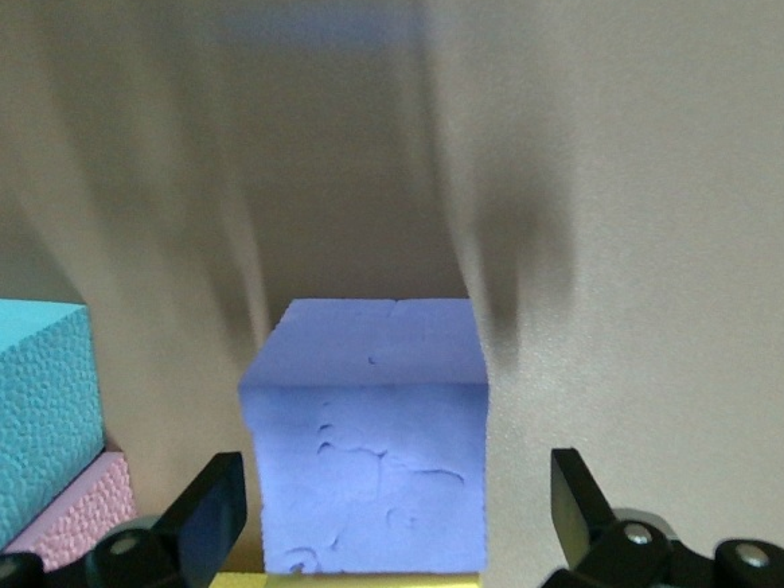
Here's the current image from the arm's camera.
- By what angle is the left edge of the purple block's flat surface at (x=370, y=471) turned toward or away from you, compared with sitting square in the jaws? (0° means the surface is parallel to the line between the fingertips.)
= 0 deg
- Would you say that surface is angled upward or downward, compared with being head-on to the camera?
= Down
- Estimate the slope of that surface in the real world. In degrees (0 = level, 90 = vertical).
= 2 deg
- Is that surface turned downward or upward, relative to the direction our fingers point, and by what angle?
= Down by 7 deg
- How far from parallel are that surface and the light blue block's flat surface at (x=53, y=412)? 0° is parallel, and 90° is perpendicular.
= 89 deg
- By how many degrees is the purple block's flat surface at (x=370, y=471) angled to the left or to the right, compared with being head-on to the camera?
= Left by 7 deg
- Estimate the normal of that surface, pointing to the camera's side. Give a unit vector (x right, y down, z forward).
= x=-0.07, y=0.29, z=-0.95
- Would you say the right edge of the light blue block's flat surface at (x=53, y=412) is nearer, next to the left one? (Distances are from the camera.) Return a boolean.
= False
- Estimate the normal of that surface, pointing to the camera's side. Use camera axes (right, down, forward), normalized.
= x=0.99, y=0.06, z=-0.08
